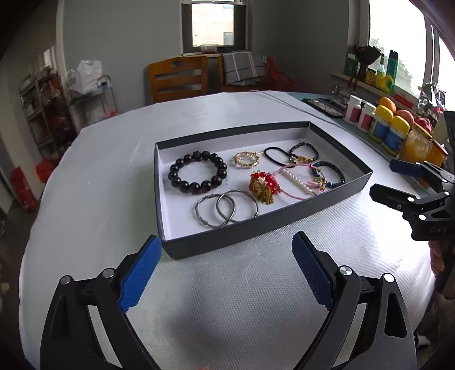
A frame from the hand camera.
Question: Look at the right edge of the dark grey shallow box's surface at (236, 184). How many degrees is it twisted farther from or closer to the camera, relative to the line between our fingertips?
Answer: Closer by 1°

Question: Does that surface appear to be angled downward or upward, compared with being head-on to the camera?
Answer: Up

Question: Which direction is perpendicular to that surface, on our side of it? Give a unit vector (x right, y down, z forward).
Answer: (-0.01, -0.72, -0.70)

